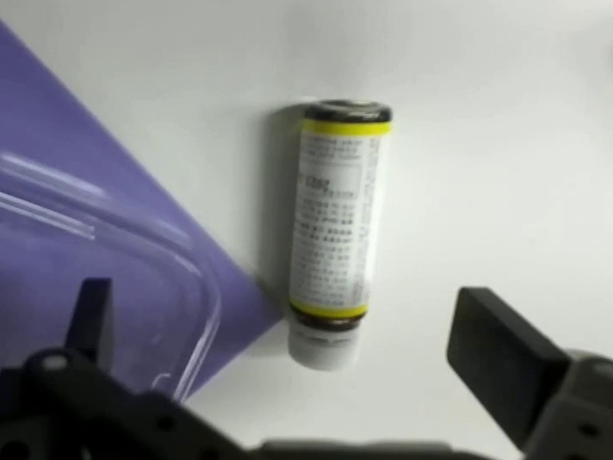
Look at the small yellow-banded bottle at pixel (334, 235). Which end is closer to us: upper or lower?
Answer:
Upper
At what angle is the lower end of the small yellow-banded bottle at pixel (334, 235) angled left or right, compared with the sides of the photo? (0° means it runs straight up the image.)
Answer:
5° left
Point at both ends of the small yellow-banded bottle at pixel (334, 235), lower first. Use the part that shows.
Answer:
(323, 369) and (345, 100)
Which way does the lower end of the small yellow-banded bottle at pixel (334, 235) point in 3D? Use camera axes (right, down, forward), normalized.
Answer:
x=-0.06, y=0.95, z=0.31
